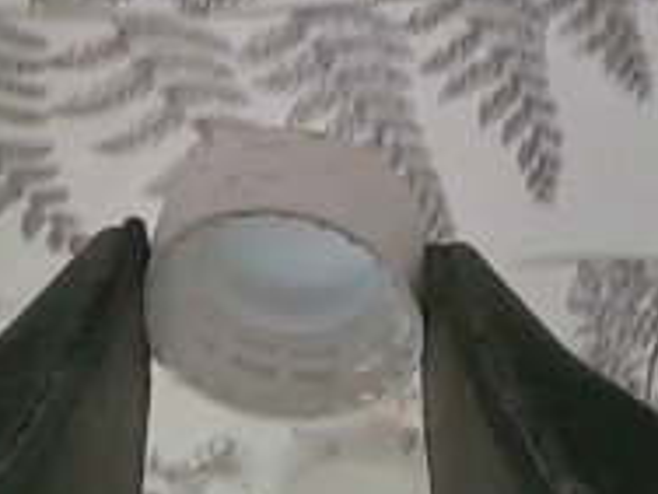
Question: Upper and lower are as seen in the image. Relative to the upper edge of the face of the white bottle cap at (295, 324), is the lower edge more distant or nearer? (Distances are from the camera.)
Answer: more distant

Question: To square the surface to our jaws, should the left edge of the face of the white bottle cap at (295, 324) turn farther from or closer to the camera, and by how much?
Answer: 0 degrees

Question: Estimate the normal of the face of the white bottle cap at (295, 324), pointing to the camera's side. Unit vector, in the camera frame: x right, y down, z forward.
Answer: [0.01, 0.33, -0.95]

